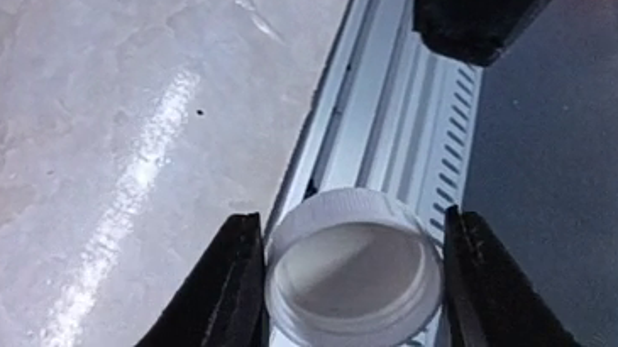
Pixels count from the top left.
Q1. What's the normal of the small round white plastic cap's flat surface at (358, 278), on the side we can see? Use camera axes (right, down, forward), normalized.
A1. (0.05, 0.41, -0.91)

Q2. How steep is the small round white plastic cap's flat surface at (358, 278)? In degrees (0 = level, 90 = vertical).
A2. 49°

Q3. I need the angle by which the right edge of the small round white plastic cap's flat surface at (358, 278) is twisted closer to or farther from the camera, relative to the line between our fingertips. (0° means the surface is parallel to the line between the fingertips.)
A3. 7° farther from the camera

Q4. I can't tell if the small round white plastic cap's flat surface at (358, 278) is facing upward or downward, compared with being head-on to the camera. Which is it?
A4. downward

